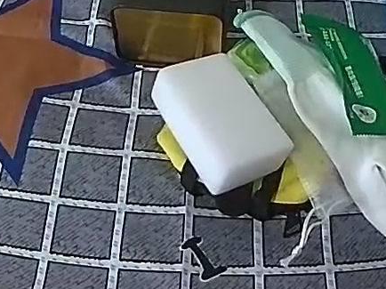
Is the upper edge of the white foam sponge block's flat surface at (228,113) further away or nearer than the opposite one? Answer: Further away.
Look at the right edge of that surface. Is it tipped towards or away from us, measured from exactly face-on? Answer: Away.
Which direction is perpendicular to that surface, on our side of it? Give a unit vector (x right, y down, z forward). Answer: [0.16, -0.51, -0.85]
